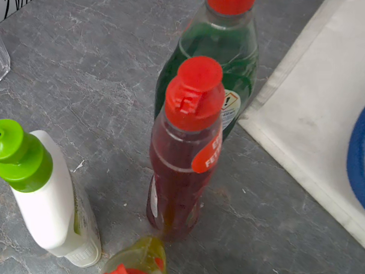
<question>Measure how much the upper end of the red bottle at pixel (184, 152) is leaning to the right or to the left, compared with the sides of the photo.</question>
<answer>11 degrees right</answer>
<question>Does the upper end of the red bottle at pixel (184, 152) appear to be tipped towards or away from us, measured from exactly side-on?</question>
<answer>towards</answer>
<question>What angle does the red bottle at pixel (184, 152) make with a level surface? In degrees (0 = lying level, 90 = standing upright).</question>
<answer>71 degrees</answer>
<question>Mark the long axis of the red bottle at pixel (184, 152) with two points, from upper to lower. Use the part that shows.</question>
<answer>(202, 56) and (166, 239)</answer>
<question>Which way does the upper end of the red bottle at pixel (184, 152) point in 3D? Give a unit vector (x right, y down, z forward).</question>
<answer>[0.13, -0.76, -0.63]</answer>
